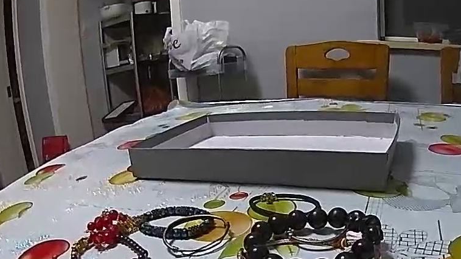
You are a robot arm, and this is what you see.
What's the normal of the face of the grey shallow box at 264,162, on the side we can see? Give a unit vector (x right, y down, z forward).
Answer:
[-0.45, 0.29, -0.85]
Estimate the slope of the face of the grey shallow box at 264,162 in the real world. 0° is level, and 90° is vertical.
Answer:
87 degrees
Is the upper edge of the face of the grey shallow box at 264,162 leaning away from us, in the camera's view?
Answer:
No
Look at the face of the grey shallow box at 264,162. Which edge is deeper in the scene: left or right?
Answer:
The left edge
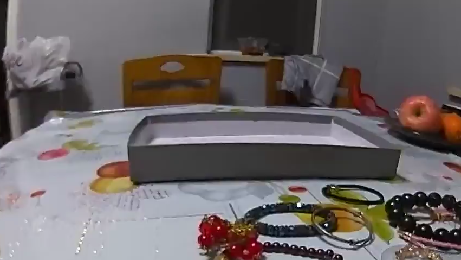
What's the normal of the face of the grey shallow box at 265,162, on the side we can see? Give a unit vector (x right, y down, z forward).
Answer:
[0.14, 0.26, -0.96]
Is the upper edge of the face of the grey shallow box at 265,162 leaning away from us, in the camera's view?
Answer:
No
